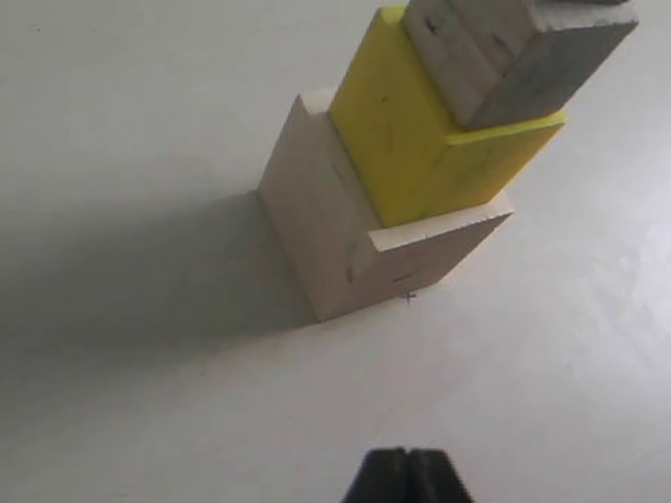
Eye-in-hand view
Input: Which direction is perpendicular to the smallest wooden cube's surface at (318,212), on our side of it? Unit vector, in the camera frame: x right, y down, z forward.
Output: (-0.85, 0.24, -0.47)
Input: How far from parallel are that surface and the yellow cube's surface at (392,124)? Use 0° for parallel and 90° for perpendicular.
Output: 1°
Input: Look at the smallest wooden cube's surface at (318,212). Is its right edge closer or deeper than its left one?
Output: closer
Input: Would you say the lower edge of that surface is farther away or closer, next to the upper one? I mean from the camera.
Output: farther away
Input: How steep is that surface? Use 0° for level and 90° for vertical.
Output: 89°
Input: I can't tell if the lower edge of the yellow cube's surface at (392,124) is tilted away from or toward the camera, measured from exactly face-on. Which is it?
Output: away
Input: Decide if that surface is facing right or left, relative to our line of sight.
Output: left
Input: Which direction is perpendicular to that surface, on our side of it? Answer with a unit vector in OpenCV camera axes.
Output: (-0.84, 0.23, -0.49)
